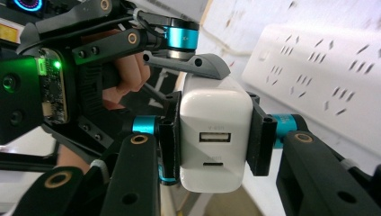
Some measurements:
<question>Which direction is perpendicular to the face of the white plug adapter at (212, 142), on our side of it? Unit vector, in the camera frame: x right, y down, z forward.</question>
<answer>x=0.00, y=0.28, z=-0.96</answer>
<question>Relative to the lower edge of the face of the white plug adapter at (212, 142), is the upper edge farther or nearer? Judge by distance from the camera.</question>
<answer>Nearer.</answer>
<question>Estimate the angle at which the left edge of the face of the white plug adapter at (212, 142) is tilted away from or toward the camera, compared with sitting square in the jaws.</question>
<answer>0°.</answer>
